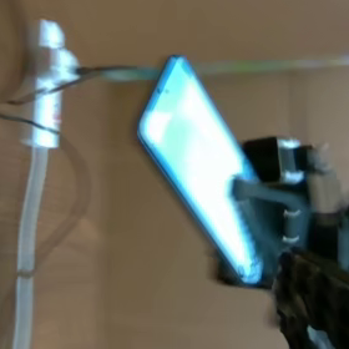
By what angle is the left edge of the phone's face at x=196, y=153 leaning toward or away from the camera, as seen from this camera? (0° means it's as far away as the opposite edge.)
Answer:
60 degrees toward
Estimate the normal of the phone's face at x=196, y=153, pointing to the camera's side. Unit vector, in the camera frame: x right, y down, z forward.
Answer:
(0.84, -0.05, -0.54)
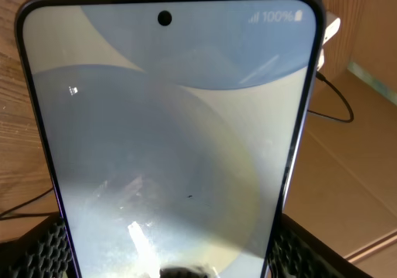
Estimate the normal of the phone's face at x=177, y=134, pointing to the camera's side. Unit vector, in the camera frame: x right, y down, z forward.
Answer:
(0.10, 0.42, -0.90)
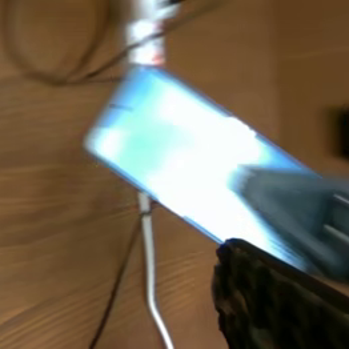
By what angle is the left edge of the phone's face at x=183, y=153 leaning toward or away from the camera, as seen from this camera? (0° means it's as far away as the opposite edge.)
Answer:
27 degrees toward
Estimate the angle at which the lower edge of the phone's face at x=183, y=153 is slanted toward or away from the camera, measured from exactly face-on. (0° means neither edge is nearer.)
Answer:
0 degrees
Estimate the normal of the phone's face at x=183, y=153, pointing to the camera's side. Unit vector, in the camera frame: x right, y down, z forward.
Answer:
(0.43, 0.04, -0.90)
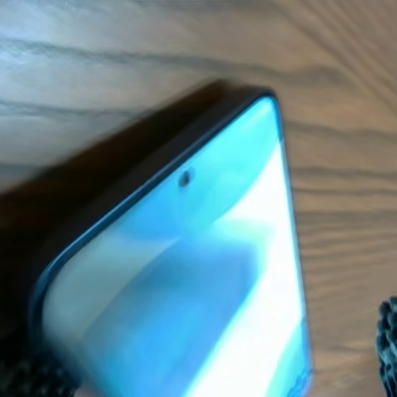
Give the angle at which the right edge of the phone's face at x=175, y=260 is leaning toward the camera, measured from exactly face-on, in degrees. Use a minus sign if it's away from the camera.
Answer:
-45
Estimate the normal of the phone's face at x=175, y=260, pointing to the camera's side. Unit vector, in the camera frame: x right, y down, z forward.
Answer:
(0.69, 0.27, -0.67)
